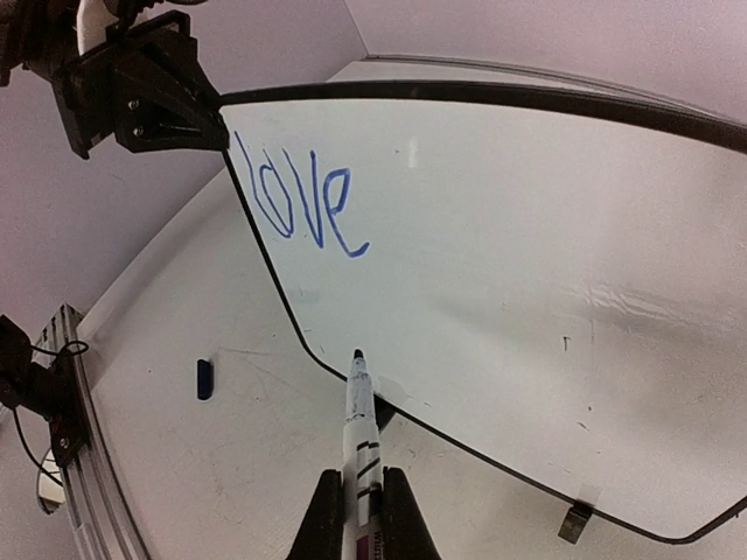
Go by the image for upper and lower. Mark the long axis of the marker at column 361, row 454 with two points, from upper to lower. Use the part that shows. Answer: column 358, row 349 and column 365, row 559
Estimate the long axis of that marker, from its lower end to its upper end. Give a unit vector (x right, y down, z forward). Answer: x=-0.05, y=-0.42, z=0.91
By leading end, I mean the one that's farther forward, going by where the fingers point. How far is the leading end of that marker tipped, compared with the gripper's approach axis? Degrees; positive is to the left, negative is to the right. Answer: 2
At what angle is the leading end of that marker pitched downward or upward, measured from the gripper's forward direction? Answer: 1° downward.
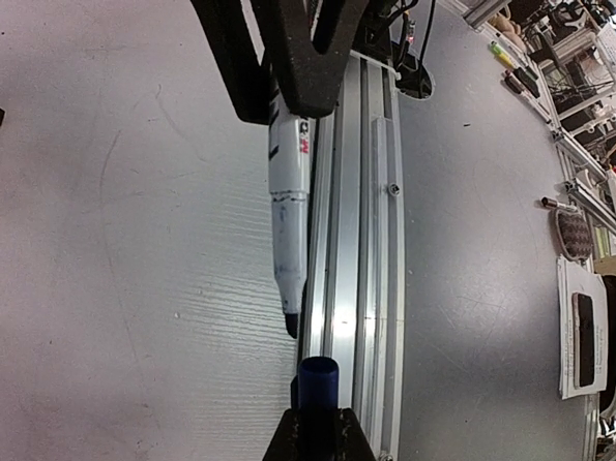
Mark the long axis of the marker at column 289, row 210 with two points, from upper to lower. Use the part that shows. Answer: column 287, row 82 and column 293, row 337
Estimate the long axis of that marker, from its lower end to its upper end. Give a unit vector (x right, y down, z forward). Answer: x=-0.02, y=-1.00, z=-0.05
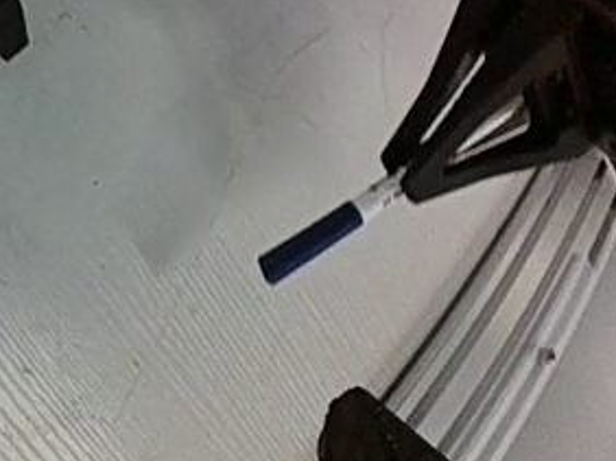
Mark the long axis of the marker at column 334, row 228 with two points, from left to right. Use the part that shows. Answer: column 263, row 274 and column 404, row 179
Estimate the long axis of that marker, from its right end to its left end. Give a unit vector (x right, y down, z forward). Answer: x=-0.84, y=0.54, z=-0.08
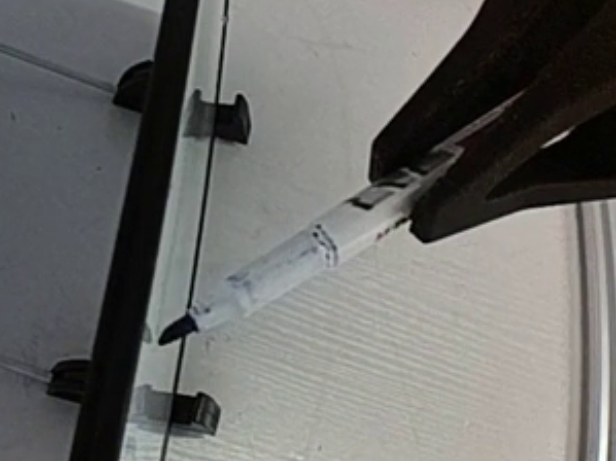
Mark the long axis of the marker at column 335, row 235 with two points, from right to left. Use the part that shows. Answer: column 503, row 115 and column 161, row 346
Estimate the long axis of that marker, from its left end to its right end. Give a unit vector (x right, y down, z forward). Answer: x=0.80, y=-0.52, z=0.30
